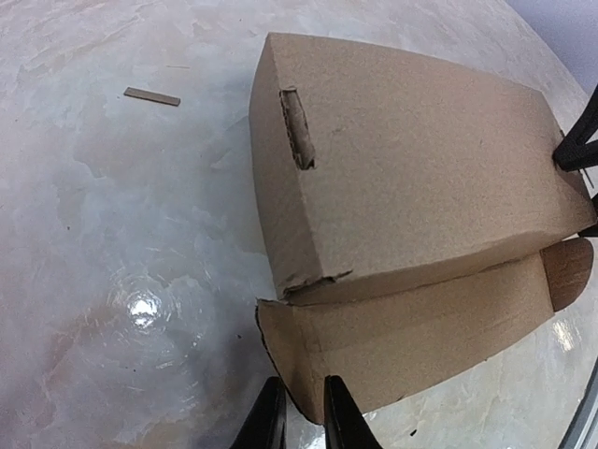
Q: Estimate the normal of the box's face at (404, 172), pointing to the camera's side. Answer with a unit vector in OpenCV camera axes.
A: [0.22, -0.31, -0.92]
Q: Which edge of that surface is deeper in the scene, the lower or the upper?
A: upper
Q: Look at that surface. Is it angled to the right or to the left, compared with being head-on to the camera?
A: right
